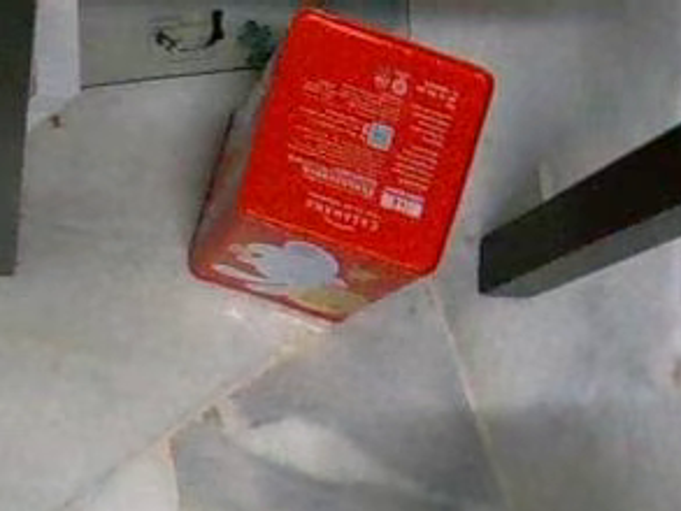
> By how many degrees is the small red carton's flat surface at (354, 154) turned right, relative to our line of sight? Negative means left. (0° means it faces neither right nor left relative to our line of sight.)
20
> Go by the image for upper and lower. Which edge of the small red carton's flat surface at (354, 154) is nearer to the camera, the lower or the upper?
lower
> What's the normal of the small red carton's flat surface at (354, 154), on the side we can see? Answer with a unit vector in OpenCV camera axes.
x=0.32, y=-0.17, z=-0.93
